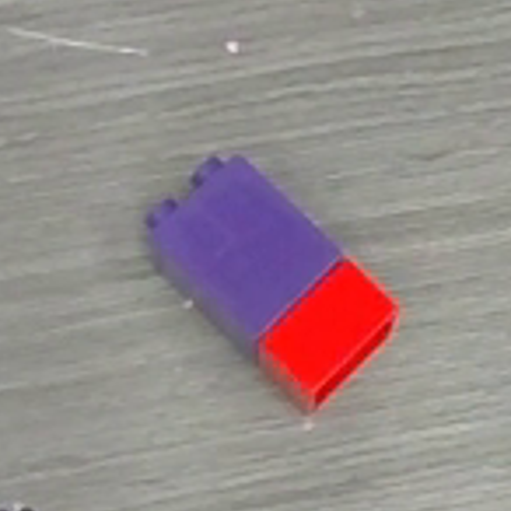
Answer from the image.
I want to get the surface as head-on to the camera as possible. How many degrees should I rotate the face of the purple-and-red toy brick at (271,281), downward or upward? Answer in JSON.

{"turn": "down", "degrees": 14}

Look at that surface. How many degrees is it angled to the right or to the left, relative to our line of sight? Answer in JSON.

{"direction": "left", "degrees": 2}

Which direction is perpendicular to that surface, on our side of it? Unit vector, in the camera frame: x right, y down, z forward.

[-0.03, -0.25, -0.97]

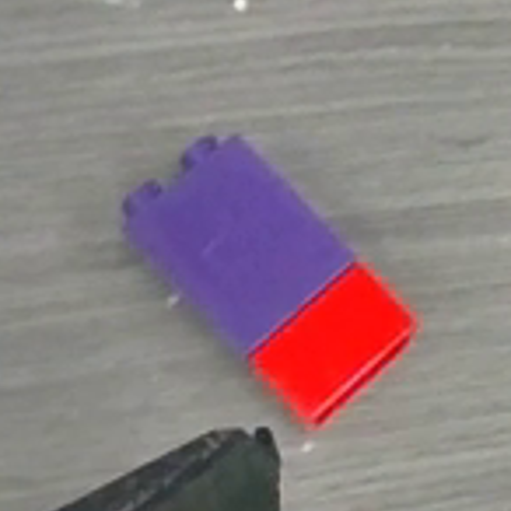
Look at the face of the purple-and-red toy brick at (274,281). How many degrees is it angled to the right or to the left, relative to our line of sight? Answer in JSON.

{"direction": "left", "degrees": 2}

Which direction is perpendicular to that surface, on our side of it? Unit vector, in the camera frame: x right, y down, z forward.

[-0.04, -0.21, -0.98]

